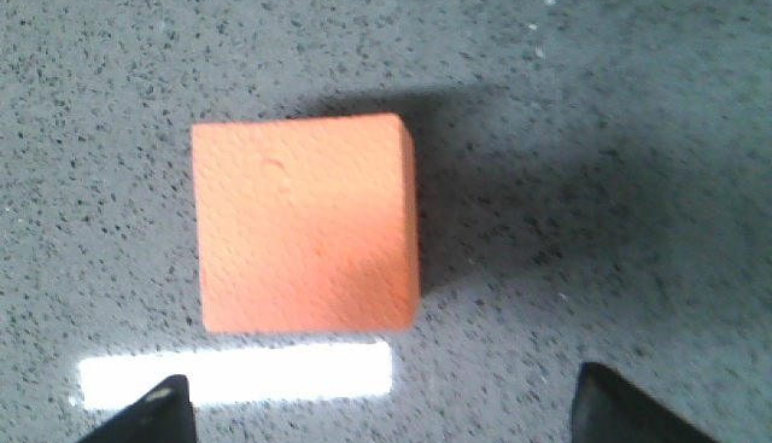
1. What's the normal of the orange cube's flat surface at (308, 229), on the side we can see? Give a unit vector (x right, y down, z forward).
x=-0.07, y=-0.01, z=-1.00
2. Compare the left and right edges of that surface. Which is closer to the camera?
Right.
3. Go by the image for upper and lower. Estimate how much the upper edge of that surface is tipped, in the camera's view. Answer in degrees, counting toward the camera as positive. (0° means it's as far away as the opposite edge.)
0
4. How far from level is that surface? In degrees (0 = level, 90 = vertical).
1 deg.
